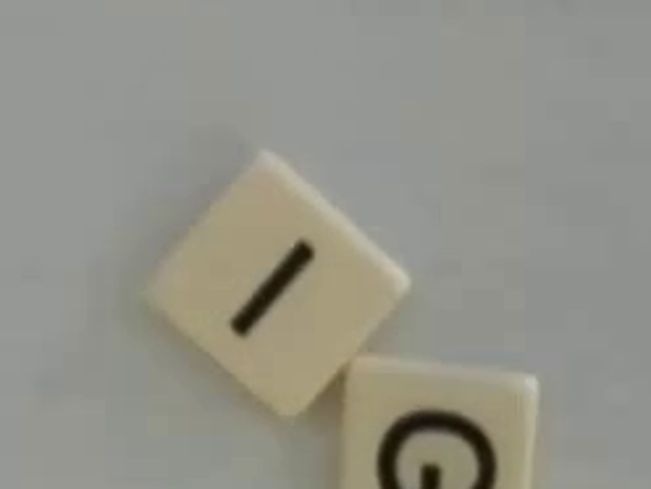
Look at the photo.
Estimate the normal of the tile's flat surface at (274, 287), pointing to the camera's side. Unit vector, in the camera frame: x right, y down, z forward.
[-0.10, 0.06, -0.99]
